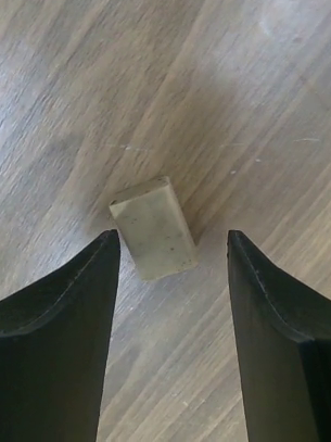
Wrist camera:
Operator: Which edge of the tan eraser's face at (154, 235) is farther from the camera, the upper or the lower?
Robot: The lower edge
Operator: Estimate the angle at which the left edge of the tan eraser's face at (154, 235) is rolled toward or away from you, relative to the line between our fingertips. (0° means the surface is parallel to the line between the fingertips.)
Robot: 0°
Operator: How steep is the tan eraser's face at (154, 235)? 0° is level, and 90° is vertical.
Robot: 3°
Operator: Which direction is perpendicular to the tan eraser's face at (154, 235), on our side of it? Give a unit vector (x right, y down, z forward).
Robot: [-0.05, 0.40, -0.91]
